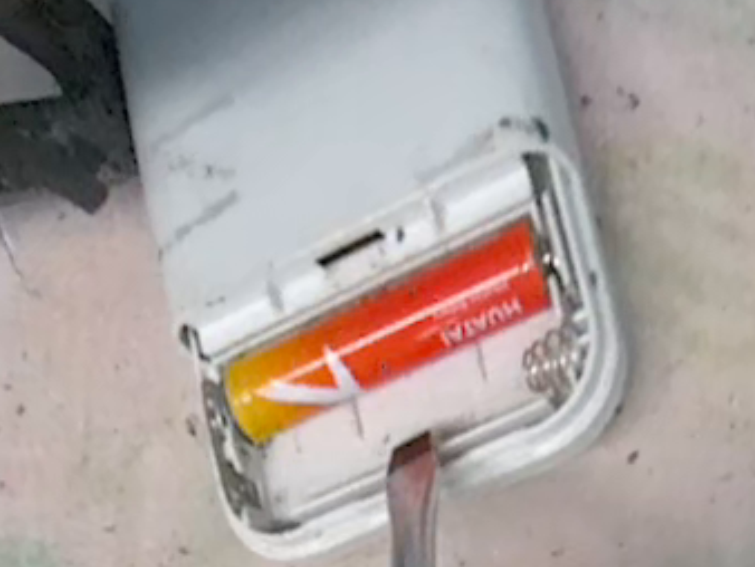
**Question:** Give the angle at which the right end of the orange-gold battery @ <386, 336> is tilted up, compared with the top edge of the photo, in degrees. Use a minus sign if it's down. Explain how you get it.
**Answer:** Ends: right <542, 255>; left <234, 415>
Result: 27

